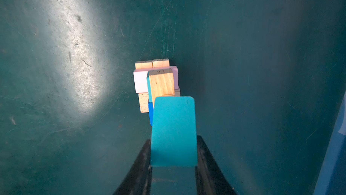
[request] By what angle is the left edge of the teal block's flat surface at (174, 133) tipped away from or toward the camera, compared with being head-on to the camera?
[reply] toward by 2°
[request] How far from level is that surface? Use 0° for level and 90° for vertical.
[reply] 40°
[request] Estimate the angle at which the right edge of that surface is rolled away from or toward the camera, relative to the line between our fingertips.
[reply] 0°
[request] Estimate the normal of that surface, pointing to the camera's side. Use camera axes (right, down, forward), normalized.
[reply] x=0.03, y=-0.23, z=-0.97
